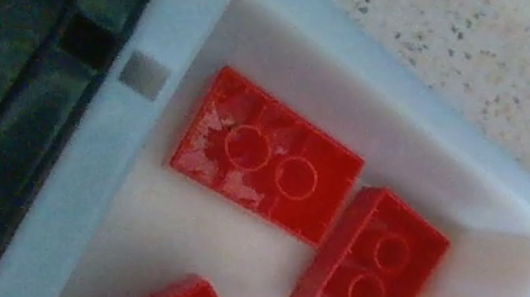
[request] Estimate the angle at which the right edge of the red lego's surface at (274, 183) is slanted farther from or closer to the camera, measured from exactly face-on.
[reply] farther from the camera by 7°
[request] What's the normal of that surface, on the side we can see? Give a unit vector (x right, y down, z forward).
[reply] (0.11, 0.04, -0.99)
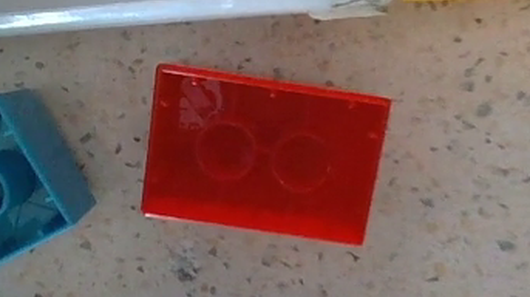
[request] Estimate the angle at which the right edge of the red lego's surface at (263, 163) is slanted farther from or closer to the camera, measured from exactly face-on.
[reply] 0°
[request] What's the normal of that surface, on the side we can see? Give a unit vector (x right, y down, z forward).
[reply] (-0.01, 0.15, -0.99)
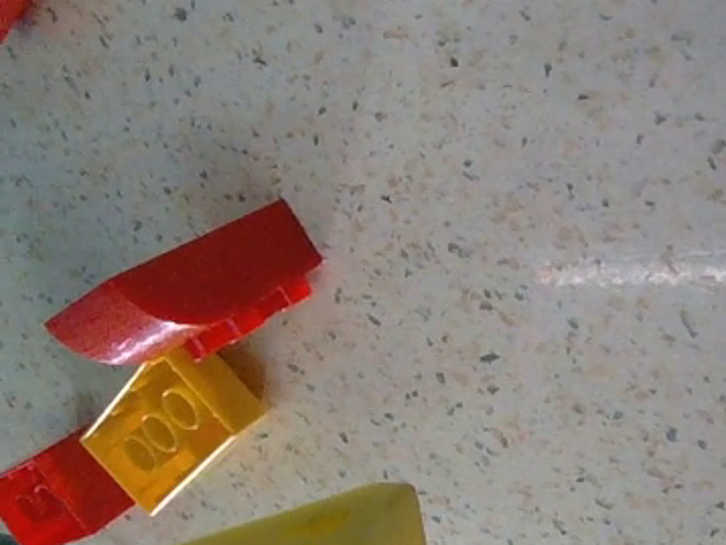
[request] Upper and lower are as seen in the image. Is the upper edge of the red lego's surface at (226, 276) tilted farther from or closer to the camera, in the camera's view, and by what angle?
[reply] farther from the camera by 22°
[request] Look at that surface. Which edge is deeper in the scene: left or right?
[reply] the right edge
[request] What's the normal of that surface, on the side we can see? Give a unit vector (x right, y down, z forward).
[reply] (0.54, -0.35, -0.77)
